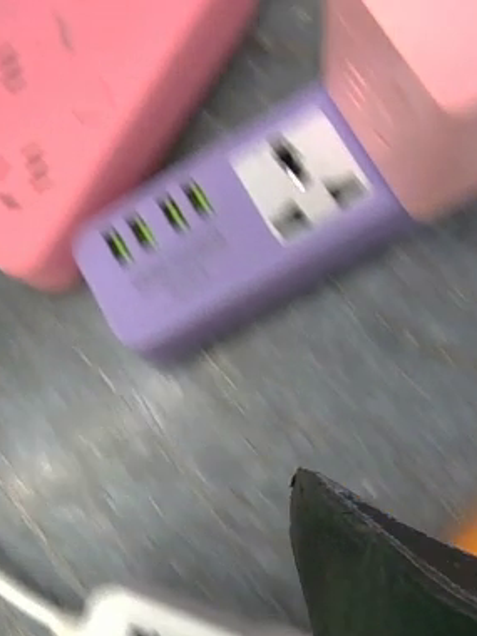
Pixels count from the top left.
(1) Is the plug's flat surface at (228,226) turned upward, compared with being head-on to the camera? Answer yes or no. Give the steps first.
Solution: Normal (right, down, forward): (-0.10, -0.25, -0.96)
Result: Yes.
